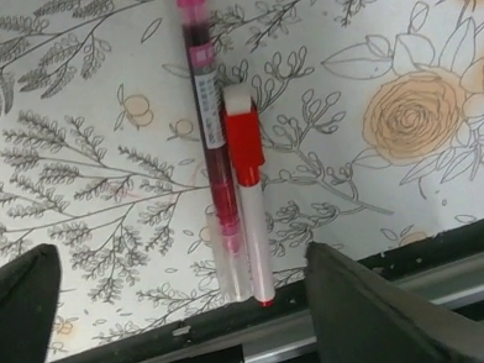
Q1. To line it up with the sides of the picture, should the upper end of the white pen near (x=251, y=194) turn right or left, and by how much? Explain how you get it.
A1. Ends: upper (x=237, y=84); lower (x=265, y=305)
Result: turn it 7 degrees right

